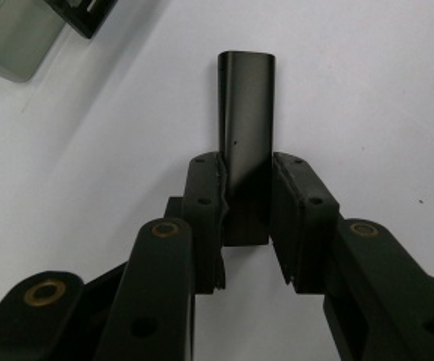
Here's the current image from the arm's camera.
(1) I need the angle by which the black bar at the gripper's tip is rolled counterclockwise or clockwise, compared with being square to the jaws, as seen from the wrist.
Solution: Counterclockwise by 4 degrees.
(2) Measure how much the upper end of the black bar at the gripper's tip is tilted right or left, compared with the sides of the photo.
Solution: Left by 3 degrees.
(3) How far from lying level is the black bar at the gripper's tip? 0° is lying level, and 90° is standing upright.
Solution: 4 degrees.
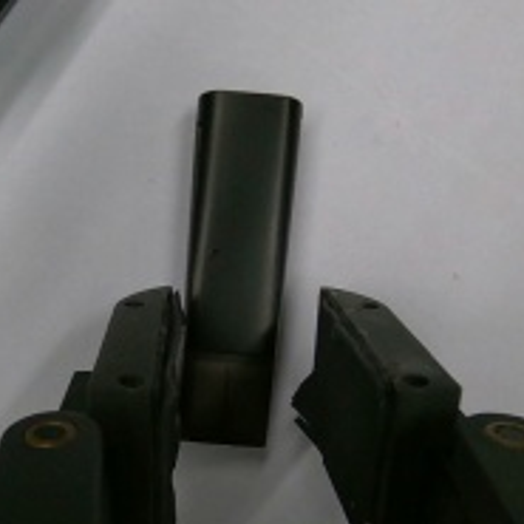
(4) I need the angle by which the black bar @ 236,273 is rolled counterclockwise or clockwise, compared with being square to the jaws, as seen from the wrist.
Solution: Clockwise by 4 degrees.
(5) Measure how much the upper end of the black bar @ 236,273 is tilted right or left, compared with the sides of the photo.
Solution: Right by 4 degrees.
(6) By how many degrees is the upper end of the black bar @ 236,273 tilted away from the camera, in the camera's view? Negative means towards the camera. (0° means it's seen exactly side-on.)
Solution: 5
